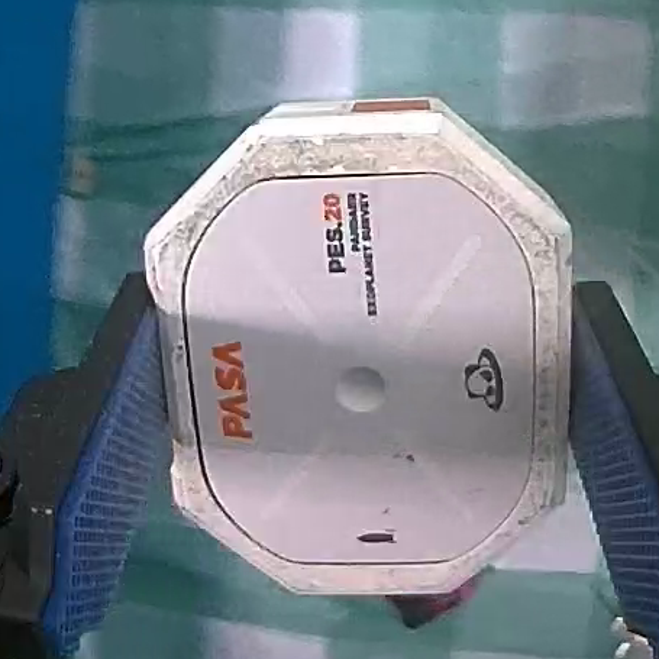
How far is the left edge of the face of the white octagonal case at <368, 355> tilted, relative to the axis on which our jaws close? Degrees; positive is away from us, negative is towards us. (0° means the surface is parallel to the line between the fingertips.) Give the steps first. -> Normal (right, down, forward): (-0.09, 0.26, -0.96)
Line between the fingertips: (1.00, 0.01, -0.04)
Result: 3
